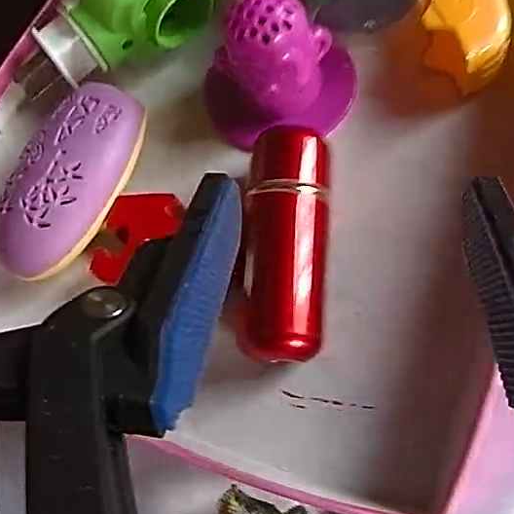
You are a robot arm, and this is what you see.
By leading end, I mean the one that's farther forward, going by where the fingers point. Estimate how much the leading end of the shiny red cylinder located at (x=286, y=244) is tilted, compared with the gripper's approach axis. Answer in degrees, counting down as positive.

-37

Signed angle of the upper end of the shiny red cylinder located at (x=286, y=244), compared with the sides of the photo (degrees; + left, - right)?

-4

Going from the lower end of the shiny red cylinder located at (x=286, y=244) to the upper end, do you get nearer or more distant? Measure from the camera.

more distant

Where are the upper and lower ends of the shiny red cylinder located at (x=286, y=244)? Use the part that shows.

(x=294, y=125) and (x=279, y=362)

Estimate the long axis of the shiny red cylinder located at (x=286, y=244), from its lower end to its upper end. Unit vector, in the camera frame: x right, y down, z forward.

x=0.09, y=-0.96, z=0.27

